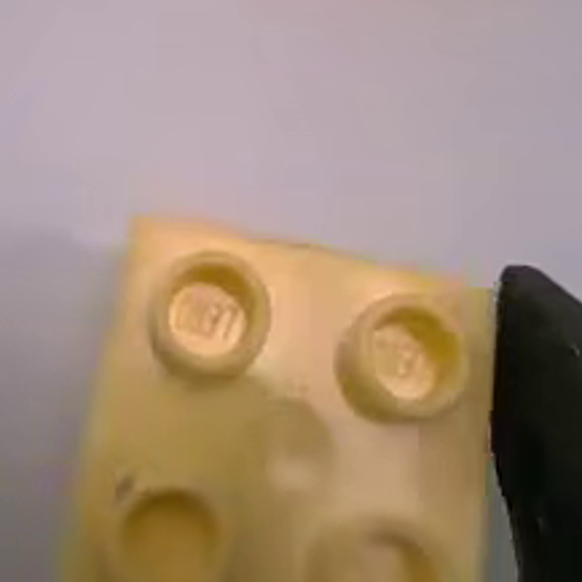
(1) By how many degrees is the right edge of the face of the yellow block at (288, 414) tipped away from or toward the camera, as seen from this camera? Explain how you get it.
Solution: Normal (right, down, forward): x=0.13, y=-0.12, z=-0.98
Result: 7 degrees away
